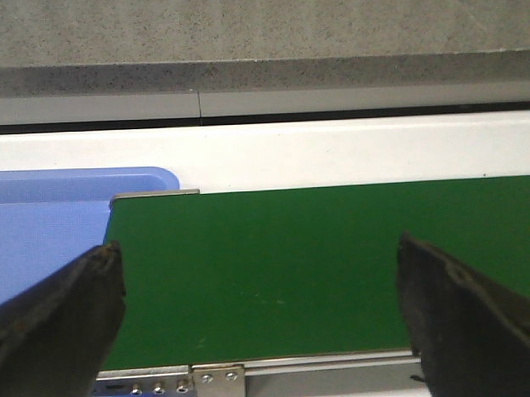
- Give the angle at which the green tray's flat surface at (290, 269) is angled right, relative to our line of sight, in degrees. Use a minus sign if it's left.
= 3
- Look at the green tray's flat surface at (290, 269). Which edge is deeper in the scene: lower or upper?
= Upper
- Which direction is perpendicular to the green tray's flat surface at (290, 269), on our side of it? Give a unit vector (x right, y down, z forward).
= [0.00, -0.67, -0.74]
